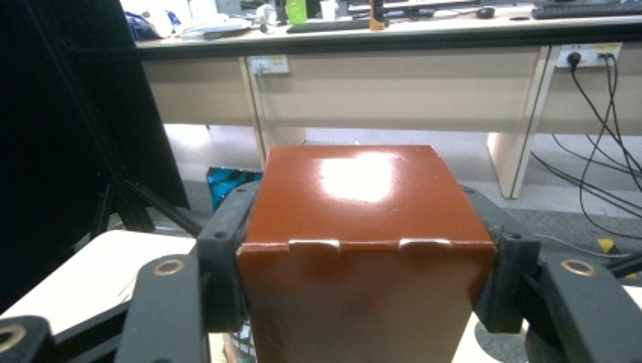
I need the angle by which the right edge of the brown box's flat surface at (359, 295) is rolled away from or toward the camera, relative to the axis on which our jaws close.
1° away.

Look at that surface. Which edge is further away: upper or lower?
Lower.

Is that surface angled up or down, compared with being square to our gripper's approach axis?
Down.

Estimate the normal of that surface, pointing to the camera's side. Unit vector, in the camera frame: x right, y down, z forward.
[0.02, 0.50, -0.86]

